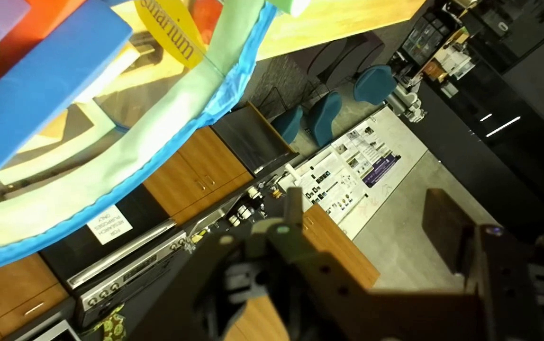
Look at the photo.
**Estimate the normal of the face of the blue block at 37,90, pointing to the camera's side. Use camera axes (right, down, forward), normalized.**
(0.56, -0.04, -0.83)

